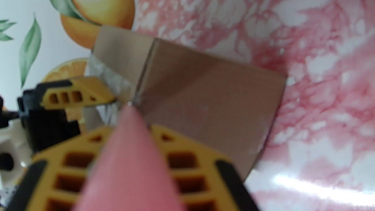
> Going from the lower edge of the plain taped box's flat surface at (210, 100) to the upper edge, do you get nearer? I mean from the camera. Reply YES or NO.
YES
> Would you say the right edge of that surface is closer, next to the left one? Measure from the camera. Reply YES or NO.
NO
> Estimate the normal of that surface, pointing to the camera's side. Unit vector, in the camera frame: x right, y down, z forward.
(0.49, 0.39, -0.78)
